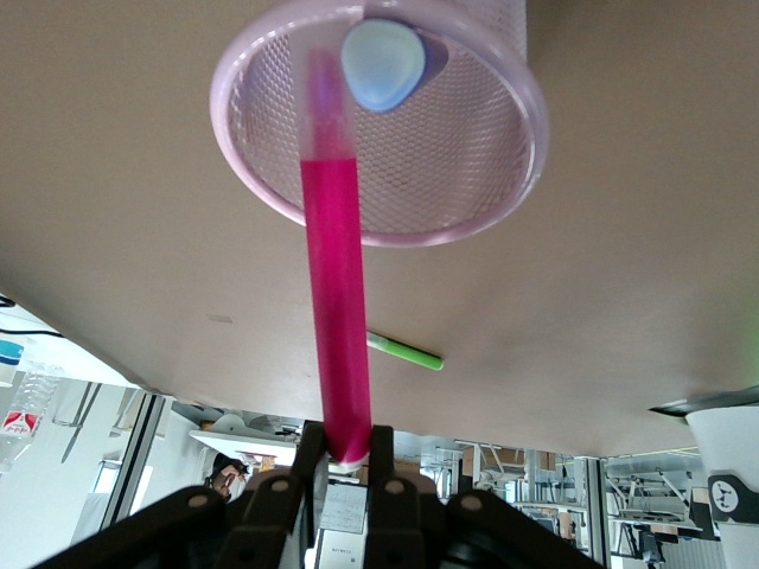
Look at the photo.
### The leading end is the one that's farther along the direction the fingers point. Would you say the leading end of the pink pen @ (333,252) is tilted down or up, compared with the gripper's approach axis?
down

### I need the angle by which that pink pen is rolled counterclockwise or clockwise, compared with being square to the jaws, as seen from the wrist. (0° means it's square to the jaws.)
0 degrees

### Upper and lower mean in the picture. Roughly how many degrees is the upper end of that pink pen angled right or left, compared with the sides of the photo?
4 degrees left

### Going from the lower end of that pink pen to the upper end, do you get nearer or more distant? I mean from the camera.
nearer

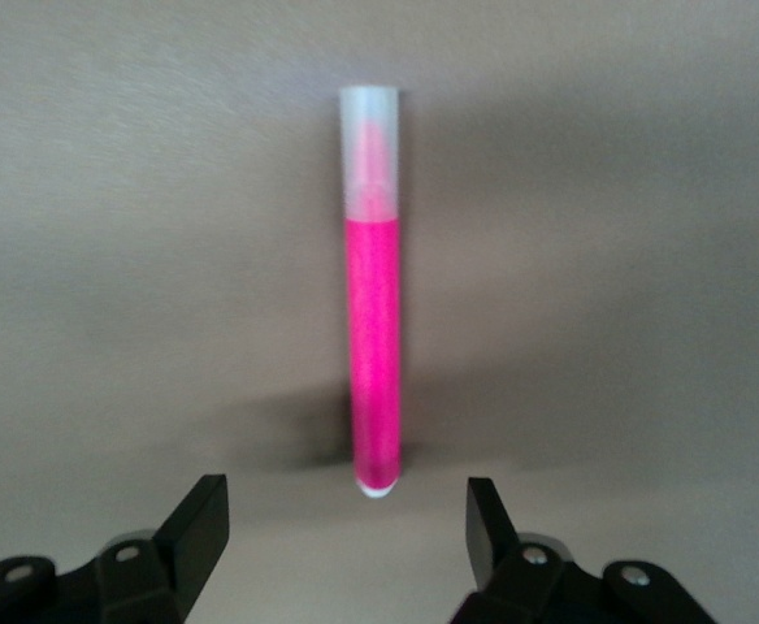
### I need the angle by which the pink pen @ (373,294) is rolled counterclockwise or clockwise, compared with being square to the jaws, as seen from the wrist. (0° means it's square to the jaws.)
0 degrees

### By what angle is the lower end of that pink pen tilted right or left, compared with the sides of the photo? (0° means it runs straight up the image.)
1 degree right

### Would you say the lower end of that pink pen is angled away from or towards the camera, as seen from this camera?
away from the camera

